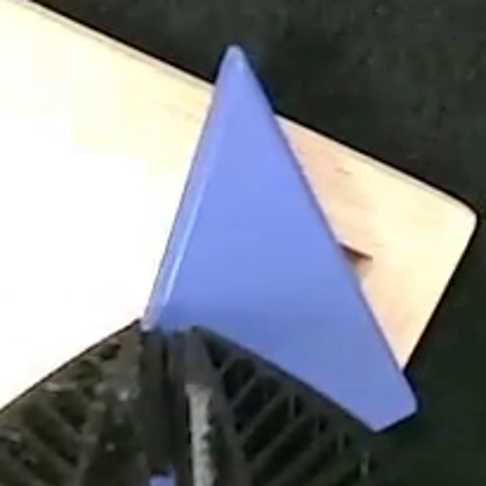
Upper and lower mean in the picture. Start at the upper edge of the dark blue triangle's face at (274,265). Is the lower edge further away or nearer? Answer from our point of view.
Further away.
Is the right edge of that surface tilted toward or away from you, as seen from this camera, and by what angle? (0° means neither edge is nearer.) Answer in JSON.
{"direction": "away", "degrees": 2}
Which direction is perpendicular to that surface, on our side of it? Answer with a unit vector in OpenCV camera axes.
[0.00, 0.32, -0.95]
